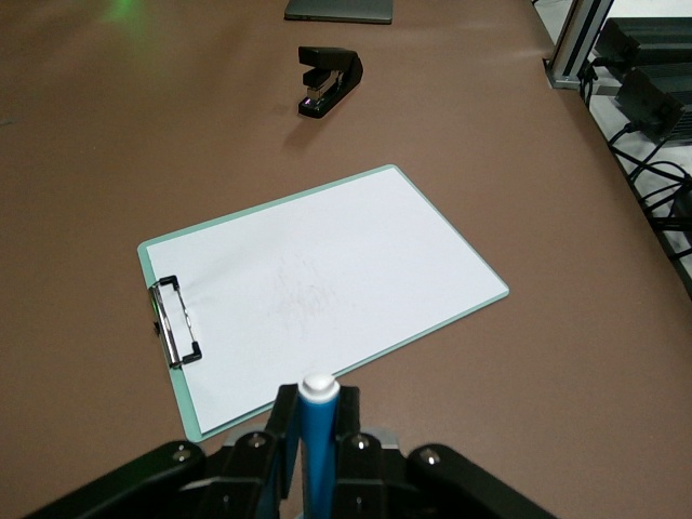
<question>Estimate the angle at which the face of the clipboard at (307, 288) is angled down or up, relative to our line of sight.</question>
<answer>37 degrees up</answer>
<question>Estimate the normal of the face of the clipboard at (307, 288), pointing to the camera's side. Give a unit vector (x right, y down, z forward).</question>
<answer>[0.03, -0.65, -0.76]</answer>
